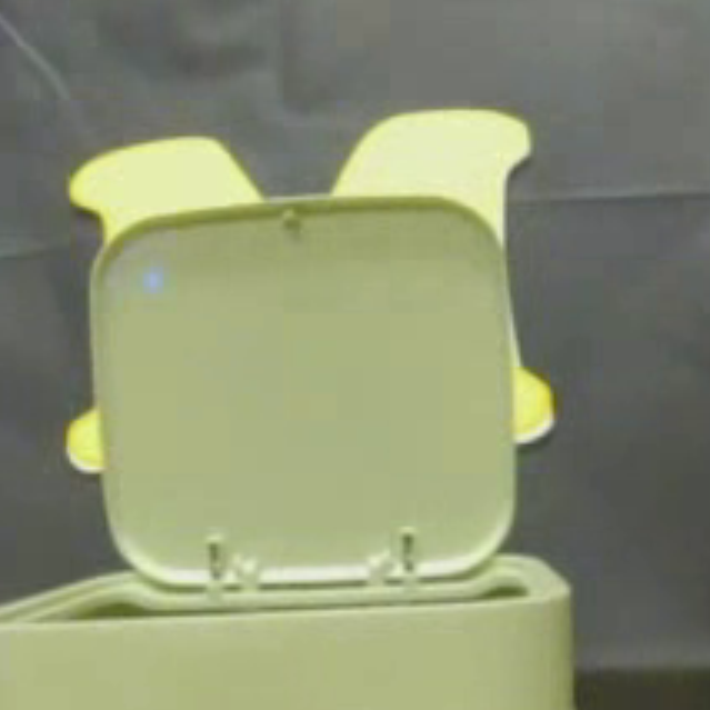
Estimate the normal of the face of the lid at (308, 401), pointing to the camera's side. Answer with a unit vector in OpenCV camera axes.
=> [-0.09, -0.07, -0.99]
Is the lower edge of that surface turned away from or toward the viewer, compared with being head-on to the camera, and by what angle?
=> Toward the viewer by 1 deg
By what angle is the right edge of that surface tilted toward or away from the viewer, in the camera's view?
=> Toward the viewer by 8 deg
